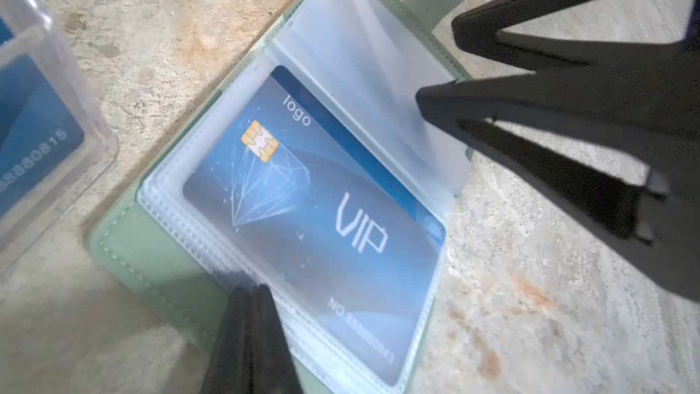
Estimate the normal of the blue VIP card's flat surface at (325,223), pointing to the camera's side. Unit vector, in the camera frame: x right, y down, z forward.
x=0.63, y=-0.11, z=-0.77

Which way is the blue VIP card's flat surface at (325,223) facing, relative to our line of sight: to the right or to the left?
Right

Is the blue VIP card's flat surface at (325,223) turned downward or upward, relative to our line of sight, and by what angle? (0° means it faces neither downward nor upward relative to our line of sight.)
3° up

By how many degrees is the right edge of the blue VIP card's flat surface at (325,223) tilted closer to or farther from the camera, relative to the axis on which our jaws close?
22° farther

